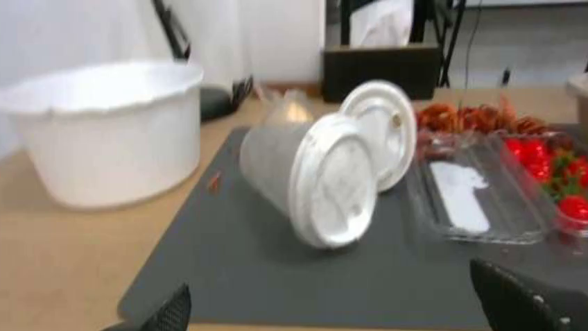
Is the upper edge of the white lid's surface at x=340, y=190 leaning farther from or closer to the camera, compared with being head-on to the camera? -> closer to the camera
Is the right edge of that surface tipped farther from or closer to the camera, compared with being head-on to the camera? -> farther from the camera
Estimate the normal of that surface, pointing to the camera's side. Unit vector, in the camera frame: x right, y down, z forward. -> (0.50, 0.18, -0.85)
